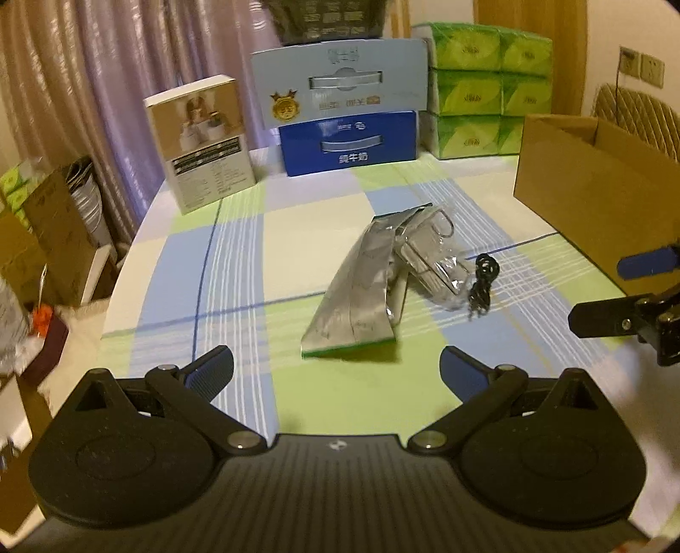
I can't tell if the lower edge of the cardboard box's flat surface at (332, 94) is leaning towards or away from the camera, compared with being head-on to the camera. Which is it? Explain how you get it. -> Normal (right, down, forward): (0.20, 0.66, -0.73)
Result: away
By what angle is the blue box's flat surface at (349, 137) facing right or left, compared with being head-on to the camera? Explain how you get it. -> Normal (right, down, forward): (0.18, 0.63, -0.76)
Result: 12 deg right
